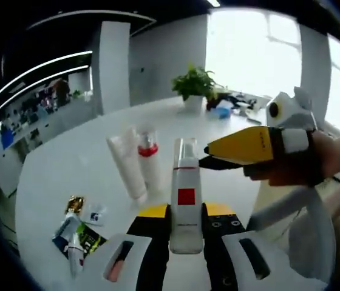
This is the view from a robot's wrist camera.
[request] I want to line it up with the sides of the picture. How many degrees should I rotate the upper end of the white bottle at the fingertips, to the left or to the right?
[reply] 0°
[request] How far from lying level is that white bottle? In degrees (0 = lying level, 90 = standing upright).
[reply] 22°
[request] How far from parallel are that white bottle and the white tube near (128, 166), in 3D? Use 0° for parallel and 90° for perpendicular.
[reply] 65°
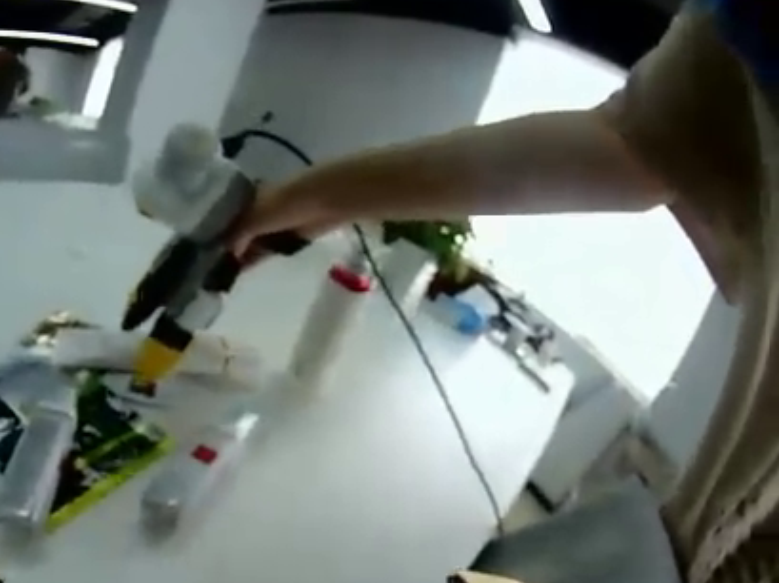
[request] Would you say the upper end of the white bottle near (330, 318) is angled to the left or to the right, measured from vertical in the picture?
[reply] right
